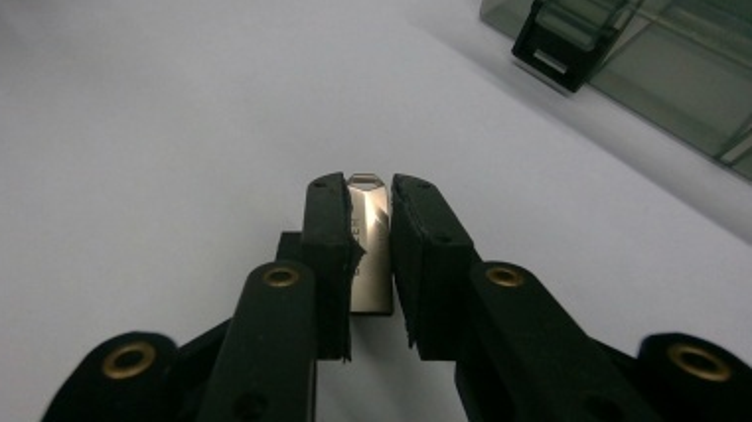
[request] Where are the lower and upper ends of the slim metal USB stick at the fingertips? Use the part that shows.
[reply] <373, 314> and <370, 174>
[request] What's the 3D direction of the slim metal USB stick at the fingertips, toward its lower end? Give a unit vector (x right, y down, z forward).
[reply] [0.02, 0.93, -0.37]
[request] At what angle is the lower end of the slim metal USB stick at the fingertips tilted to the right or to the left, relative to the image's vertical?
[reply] 1° right
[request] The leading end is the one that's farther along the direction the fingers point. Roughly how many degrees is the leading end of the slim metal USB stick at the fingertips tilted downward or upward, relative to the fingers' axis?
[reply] 48° up
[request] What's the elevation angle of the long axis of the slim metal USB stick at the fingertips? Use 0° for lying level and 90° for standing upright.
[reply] 7°
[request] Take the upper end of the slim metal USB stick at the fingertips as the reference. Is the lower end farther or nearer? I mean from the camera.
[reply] Nearer
